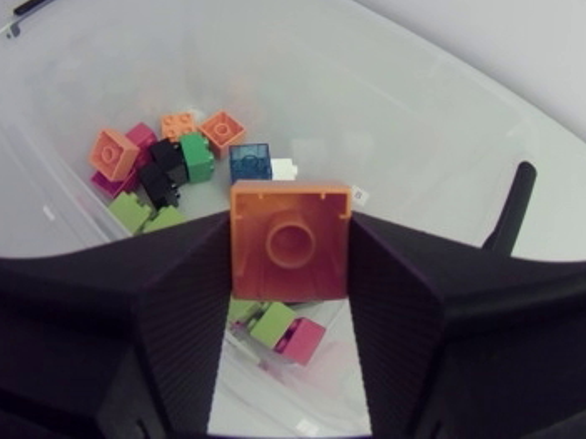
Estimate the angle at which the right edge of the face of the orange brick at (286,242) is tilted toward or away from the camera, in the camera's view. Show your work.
Normal (right, down, forward): [0.03, 0.20, -0.98]
Result: Away from the camera by 1°.
